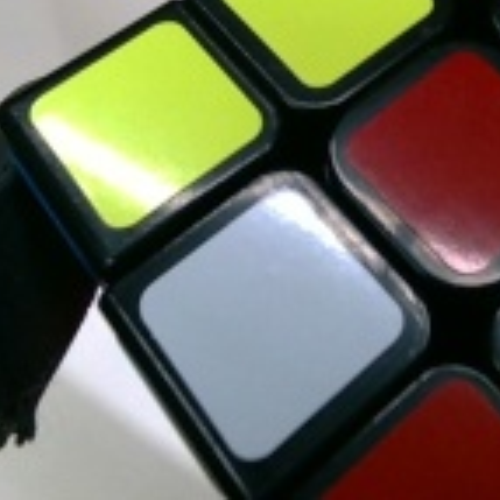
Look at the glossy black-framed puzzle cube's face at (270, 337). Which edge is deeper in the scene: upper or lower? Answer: upper
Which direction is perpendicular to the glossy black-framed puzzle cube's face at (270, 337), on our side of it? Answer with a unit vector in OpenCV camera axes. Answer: [-0.14, -0.29, -0.95]
